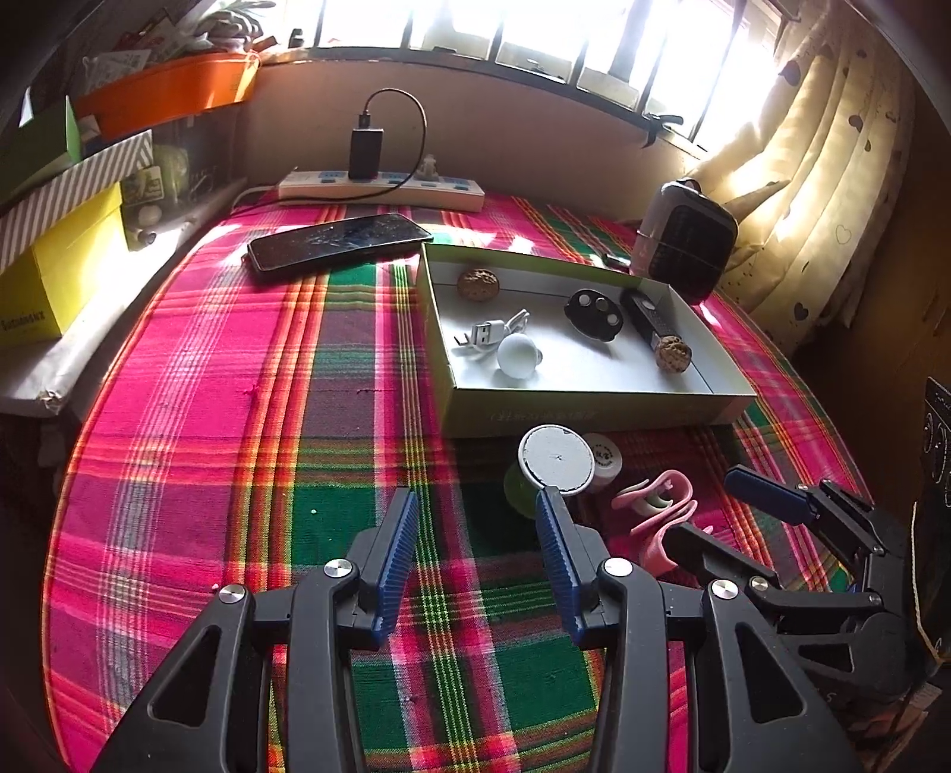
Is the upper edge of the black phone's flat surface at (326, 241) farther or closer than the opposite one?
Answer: farther
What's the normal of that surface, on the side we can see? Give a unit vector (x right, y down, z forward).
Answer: (0.21, -0.69, -0.69)
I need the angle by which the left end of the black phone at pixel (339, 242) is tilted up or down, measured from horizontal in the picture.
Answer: 10 degrees down
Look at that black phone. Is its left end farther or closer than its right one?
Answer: closer
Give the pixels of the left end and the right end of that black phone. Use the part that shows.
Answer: (249, 263) and (432, 230)
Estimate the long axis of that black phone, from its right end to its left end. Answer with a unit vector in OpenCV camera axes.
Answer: (-0.78, 0.31, -0.55)
